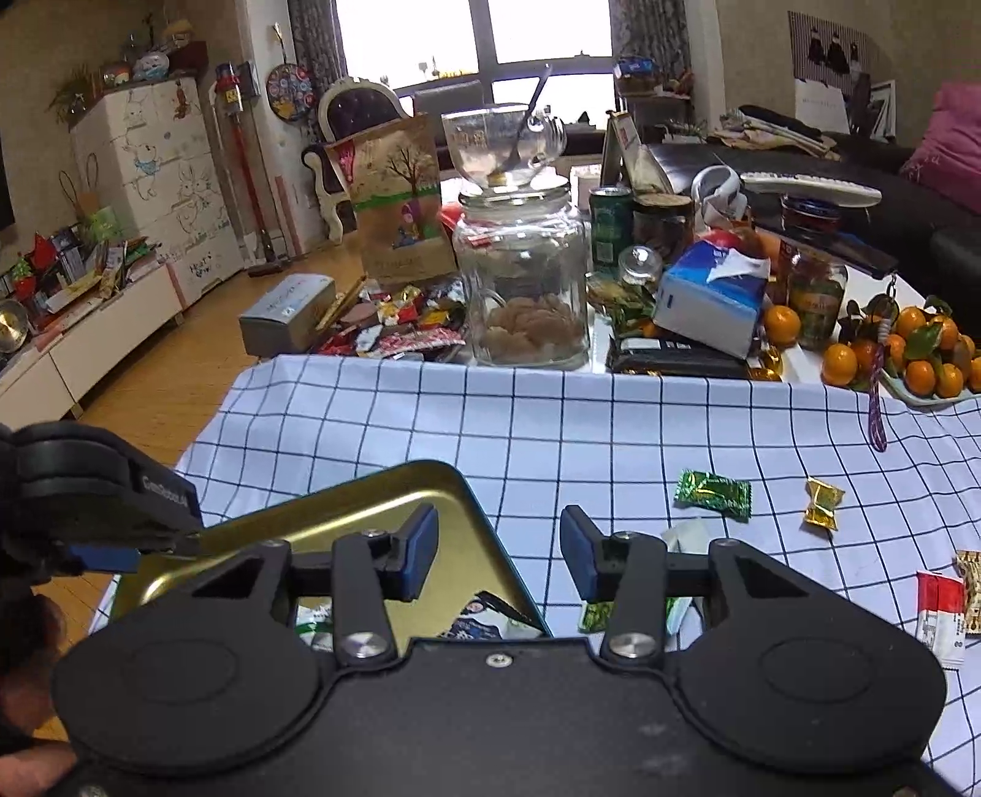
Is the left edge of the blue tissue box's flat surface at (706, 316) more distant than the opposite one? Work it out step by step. Normal (right, down, forward): x=-0.59, y=0.46, z=-0.66
Result: yes
